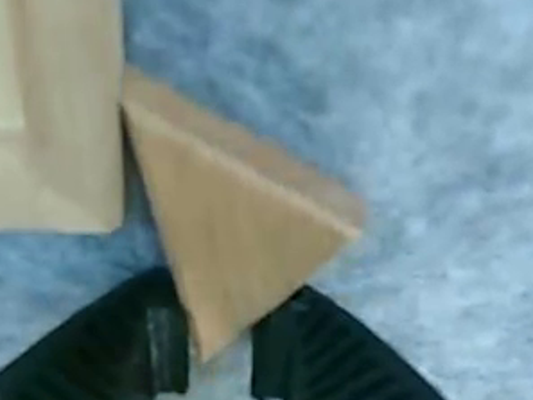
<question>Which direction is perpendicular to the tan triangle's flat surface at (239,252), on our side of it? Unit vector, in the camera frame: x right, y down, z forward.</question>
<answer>(0.07, 0.69, -0.72)</answer>
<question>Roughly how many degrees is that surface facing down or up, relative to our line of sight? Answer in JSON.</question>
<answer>{"direction": "down", "degrees": 47}</answer>
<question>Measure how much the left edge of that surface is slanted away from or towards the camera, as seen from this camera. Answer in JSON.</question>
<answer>{"direction": "towards", "degrees": 3}</answer>
